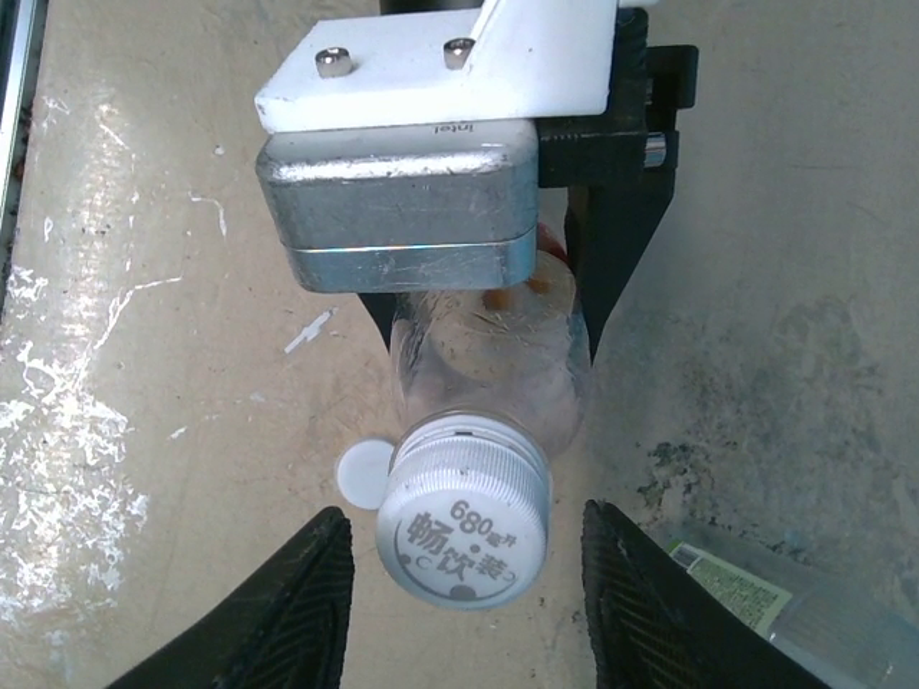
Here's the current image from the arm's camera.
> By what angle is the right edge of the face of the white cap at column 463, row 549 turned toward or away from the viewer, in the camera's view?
toward by 6°
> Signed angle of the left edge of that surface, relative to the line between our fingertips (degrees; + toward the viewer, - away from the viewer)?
-4
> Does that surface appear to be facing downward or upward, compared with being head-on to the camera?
down
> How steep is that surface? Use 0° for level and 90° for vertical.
29°
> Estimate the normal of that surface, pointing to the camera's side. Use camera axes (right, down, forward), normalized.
x=-0.09, y=0.35, z=-0.93
